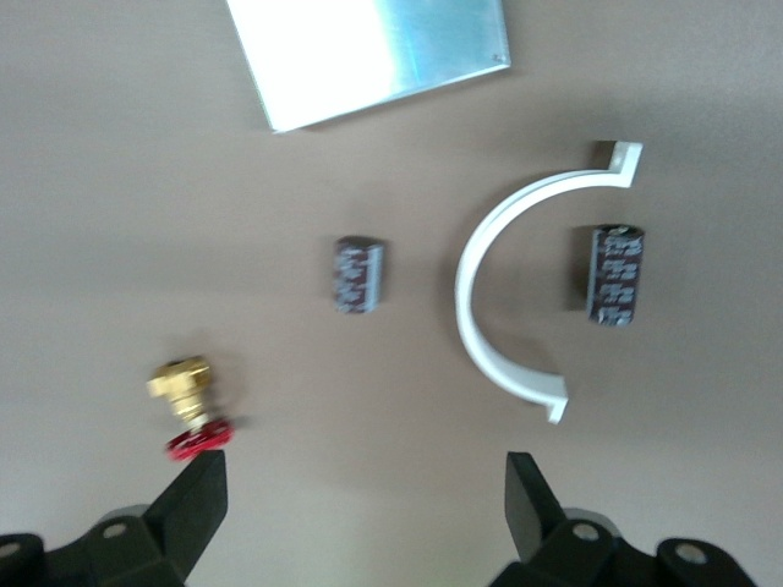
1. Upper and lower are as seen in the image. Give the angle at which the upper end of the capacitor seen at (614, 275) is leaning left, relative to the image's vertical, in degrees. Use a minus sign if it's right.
-4
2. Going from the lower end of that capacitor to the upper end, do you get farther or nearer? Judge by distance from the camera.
Nearer.
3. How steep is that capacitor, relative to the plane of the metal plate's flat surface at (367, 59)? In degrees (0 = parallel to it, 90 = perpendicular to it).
4 degrees.
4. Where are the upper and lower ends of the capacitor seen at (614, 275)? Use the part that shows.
(618, 225) and (611, 326)
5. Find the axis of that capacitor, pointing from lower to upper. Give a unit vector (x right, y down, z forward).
[-0.11, -0.93, -0.36]
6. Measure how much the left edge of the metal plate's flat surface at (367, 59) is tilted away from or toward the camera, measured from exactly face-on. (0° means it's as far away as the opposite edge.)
Away by 6 degrees.
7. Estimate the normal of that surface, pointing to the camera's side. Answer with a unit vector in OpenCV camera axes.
[-0.06, 0.43, -0.90]
